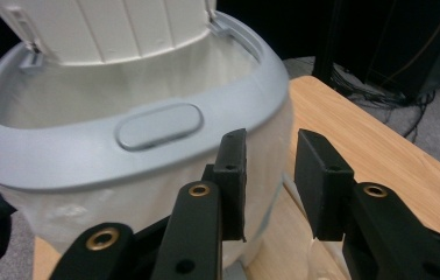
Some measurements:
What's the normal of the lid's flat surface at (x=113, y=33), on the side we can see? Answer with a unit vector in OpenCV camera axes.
[0.33, 0.64, -0.70]
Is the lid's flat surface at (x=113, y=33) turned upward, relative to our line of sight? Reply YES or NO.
NO
